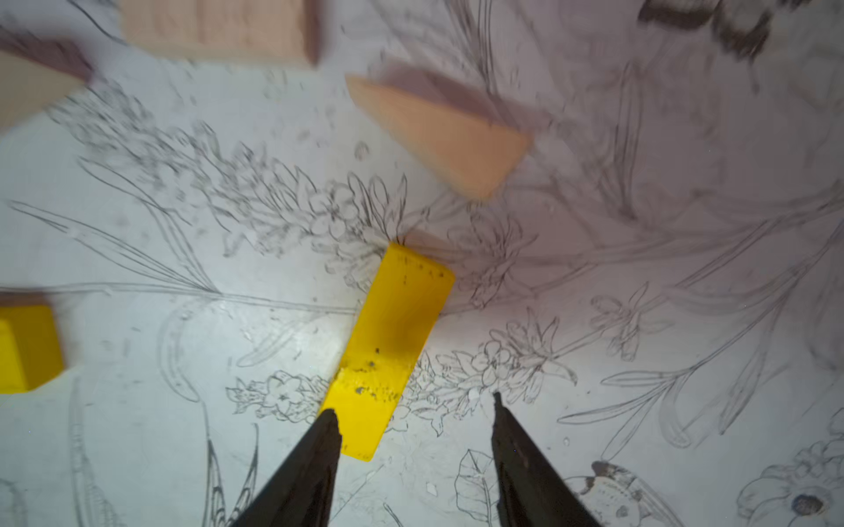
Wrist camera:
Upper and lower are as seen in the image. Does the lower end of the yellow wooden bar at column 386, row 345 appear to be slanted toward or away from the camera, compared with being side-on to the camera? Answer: Away from the camera.
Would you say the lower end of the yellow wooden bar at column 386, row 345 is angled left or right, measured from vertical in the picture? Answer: Left.
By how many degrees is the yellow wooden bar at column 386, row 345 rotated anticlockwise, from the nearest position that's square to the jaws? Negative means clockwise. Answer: -24
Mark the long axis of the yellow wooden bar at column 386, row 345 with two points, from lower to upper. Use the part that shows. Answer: column 341, row 452 and column 424, row 256
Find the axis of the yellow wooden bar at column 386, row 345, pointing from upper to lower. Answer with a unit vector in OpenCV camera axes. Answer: (-0.41, 0.90, 0.16)
